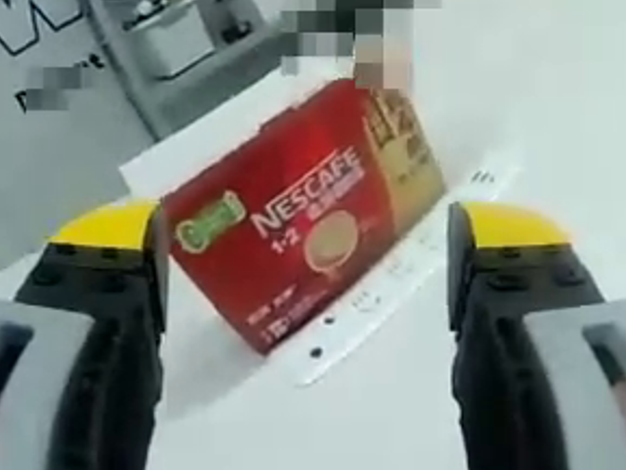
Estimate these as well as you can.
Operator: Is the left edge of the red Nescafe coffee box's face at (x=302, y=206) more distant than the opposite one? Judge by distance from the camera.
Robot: no
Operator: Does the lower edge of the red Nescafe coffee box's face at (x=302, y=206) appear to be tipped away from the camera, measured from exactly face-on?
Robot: yes
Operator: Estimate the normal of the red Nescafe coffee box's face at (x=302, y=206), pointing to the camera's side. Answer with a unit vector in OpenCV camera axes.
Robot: [0.53, 0.31, -0.79]
